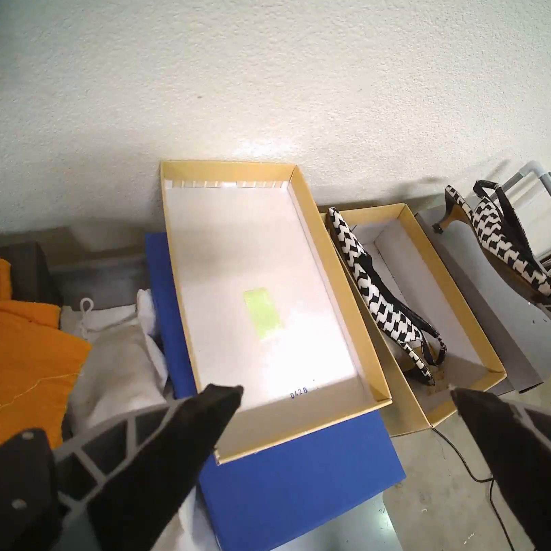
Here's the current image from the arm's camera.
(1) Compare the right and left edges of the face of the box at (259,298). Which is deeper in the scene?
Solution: Right
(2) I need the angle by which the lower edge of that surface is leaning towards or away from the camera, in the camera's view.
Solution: Towards by 27 degrees
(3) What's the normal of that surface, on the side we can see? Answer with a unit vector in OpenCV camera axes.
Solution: [0.19, -0.51, -0.84]
